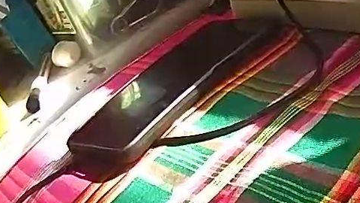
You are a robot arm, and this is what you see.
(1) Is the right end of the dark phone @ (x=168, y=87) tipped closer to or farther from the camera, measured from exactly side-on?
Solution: farther
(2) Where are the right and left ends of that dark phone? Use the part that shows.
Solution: (x=269, y=11) and (x=76, y=175)
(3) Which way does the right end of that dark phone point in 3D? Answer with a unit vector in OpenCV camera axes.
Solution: (0.66, -0.57, 0.50)
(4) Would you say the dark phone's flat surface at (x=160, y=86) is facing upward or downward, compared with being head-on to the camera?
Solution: up
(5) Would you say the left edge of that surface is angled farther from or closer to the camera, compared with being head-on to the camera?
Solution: farther
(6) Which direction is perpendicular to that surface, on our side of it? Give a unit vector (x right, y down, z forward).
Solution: (-0.38, -0.82, -0.42)
